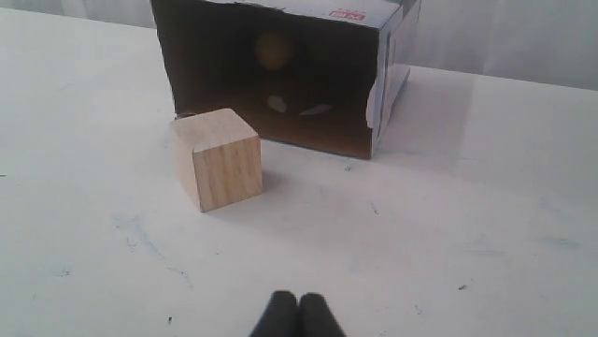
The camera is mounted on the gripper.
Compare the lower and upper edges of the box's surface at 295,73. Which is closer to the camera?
The upper edge
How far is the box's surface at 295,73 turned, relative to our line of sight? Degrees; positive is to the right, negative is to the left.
-28
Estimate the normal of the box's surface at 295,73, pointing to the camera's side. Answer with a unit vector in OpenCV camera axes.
[-0.42, 0.54, -0.73]
